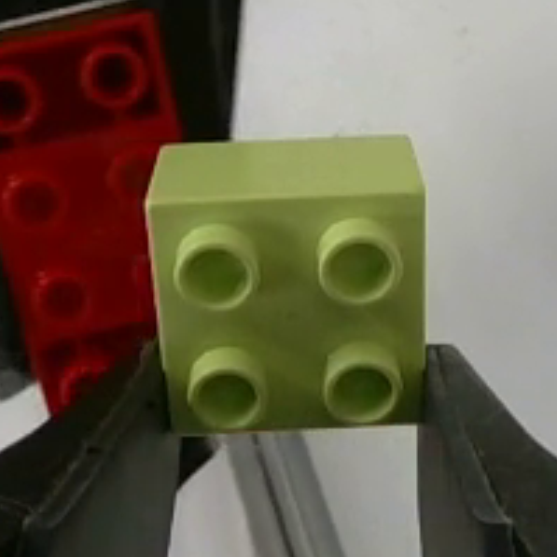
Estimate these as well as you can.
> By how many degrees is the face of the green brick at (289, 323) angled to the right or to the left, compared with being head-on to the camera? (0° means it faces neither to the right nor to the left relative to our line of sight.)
2° left
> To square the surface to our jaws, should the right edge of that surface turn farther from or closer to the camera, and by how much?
Turn it 1° closer to the camera
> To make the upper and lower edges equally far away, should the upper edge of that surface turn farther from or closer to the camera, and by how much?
Turn it 27° farther from the camera
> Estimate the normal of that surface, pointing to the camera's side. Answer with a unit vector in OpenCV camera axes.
[-0.05, 0.42, -0.91]
